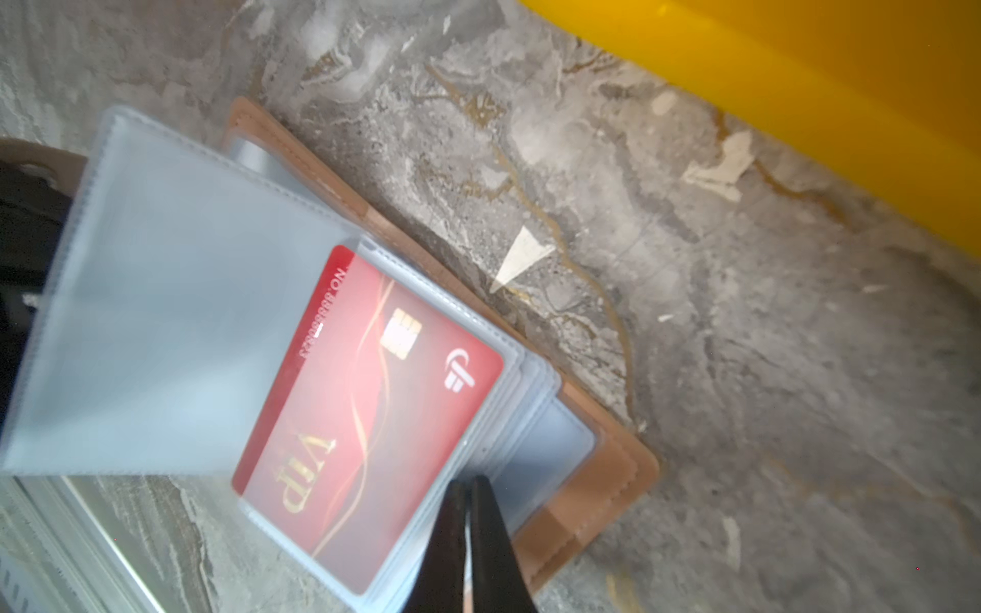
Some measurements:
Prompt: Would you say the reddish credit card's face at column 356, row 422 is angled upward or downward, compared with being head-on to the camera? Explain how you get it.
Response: Normal (right, down, forward): [-0.16, 0.12, -0.98]
Result: downward

